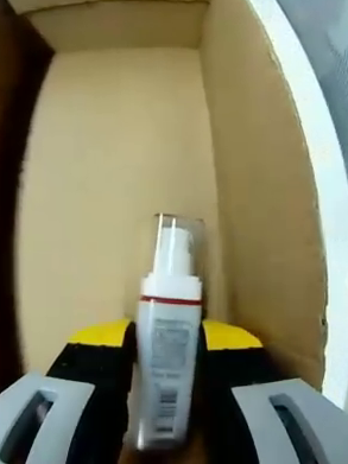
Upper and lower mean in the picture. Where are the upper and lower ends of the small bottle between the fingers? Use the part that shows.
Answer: (177,215) and (159,451)
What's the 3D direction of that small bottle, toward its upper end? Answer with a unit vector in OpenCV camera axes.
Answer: (0.06, -0.92, 0.38)
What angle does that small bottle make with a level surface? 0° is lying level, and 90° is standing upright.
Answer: 13°.
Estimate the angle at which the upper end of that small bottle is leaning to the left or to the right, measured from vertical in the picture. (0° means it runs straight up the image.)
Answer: Right by 4°.
